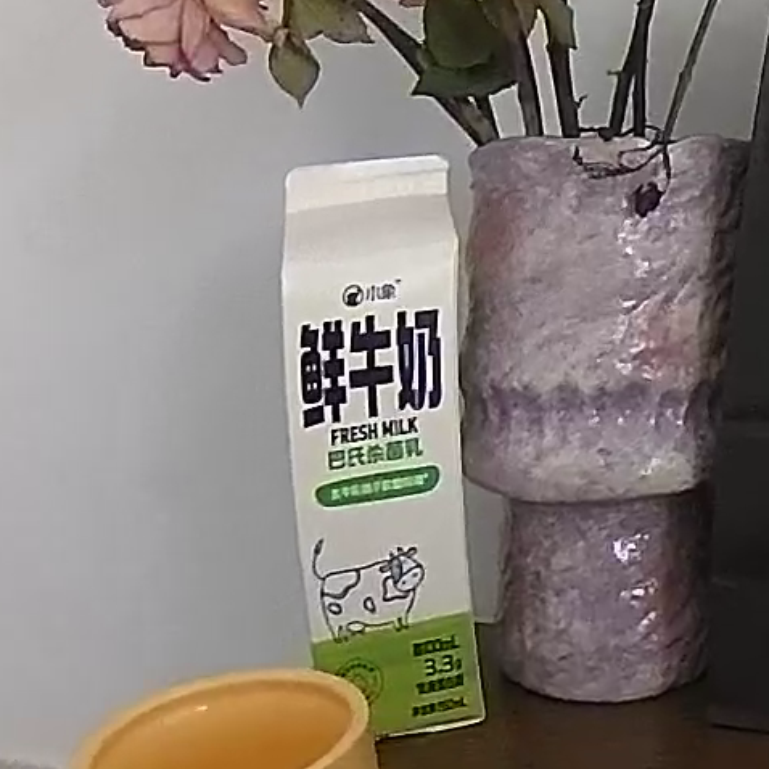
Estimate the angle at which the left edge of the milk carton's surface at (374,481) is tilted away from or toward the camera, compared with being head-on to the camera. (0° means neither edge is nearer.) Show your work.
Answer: Normal (right, down, forward): (0.07, 0.11, -0.99)
Result: toward by 4°
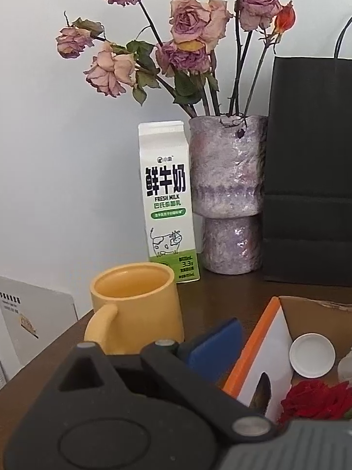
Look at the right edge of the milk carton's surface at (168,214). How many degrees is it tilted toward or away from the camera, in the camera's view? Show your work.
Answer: Normal (right, down, forward): (0.15, 0.24, -0.96)
Result: away by 8°
